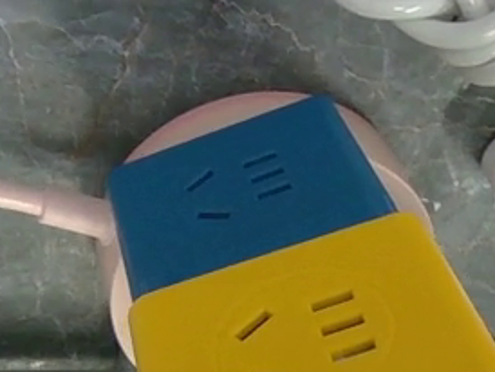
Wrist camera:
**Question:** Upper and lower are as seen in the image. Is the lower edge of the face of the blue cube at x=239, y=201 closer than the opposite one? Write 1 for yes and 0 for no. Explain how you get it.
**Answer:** Normal (right, down, forward): x=-0.26, y=-0.79, z=-0.56
Result: 1

